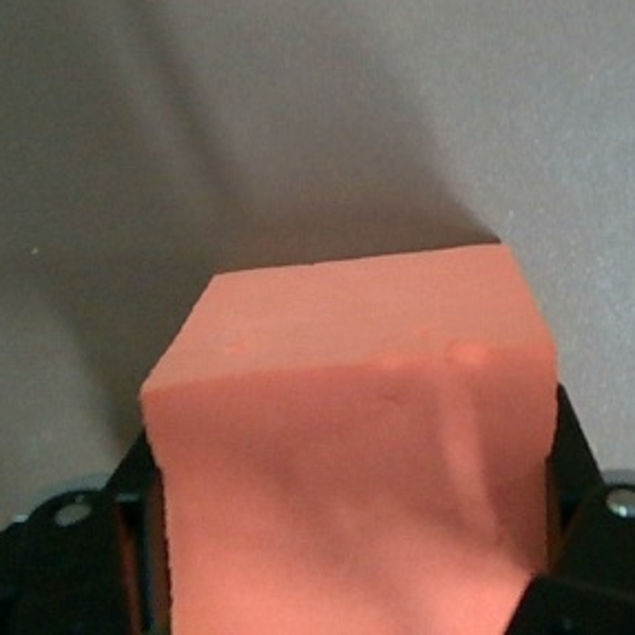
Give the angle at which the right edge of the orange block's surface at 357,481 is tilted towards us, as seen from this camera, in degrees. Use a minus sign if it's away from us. 2
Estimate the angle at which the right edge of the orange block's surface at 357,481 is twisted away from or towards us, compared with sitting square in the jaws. away by 2 degrees
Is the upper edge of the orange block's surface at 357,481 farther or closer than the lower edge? closer
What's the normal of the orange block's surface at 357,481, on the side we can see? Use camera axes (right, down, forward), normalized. (-0.07, 0.33, -0.94)
